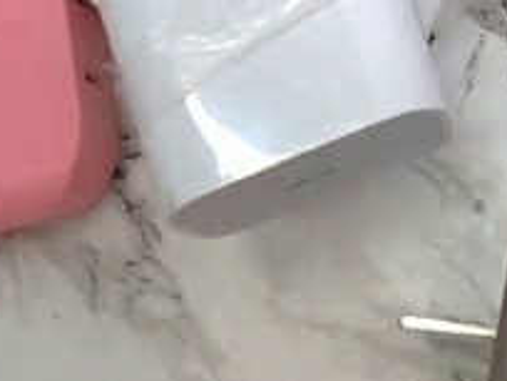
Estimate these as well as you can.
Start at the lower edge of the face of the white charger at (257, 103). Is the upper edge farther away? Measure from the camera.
Yes.
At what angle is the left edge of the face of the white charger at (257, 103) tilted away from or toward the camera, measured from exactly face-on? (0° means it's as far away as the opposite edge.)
16 deg away.
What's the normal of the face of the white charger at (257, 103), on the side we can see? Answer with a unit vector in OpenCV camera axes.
[-0.27, -0.16, -0.95]
